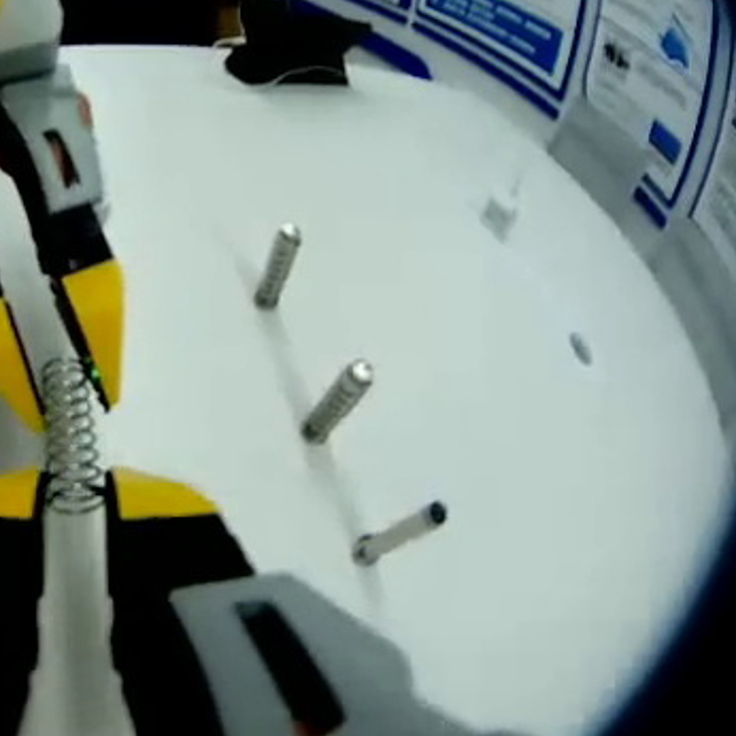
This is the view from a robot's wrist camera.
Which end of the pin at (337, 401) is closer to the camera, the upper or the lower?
the upper end
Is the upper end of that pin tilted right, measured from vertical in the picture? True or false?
true
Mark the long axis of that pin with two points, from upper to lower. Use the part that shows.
(368, 362) and (305, 439)
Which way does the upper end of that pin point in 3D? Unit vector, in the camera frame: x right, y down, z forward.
(0.45, -0.57, -0.68)
